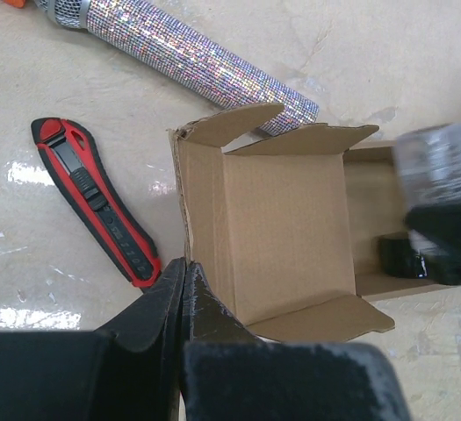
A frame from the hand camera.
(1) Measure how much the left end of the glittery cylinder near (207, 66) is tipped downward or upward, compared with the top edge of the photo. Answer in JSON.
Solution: {"direction": "up", "degrees": 26}
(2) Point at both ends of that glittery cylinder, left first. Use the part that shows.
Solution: (87, 8) and (314, 119)
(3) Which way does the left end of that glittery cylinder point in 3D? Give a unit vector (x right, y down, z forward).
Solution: (-0.90, -0.38, -0.22)
